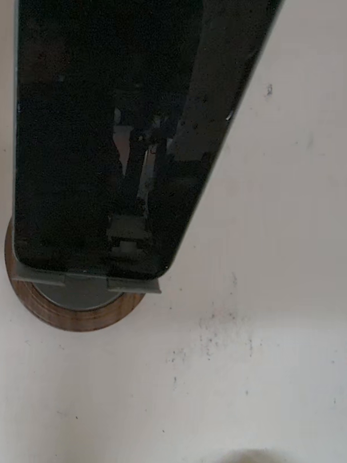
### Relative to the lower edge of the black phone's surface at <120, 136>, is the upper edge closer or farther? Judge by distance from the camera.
closer

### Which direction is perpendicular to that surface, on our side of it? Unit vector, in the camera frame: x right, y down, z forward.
(0.17, 0.61, -0.78)

